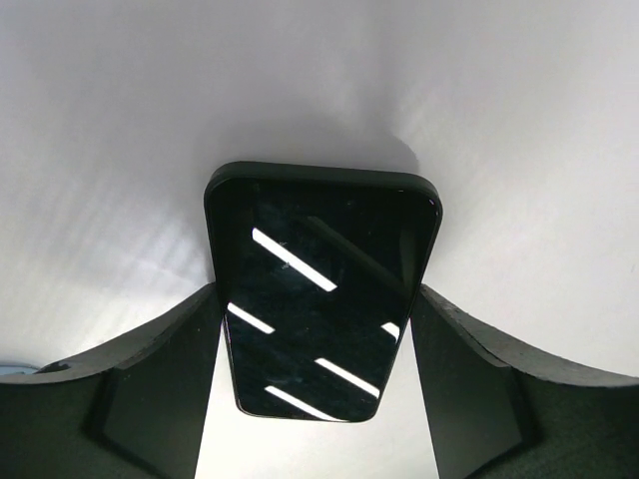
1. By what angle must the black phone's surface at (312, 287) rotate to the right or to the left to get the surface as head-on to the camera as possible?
0 degrees
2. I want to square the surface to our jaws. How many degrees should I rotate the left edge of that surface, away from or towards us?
turn it 1 degree away from us
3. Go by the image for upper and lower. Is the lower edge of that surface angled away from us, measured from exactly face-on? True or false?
true
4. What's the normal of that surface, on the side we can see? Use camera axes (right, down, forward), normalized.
x=0.02, y=0.62, z=-0.78
